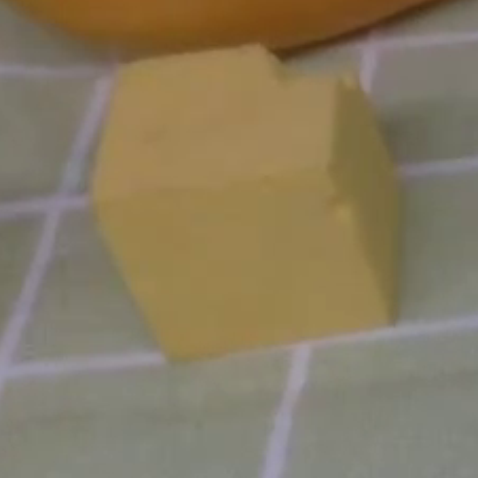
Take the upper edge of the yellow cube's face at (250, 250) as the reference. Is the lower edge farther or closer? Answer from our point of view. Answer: farther
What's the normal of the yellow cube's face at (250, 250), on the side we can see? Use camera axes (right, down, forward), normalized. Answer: x=-0.09, y=0.66, z=-0.75
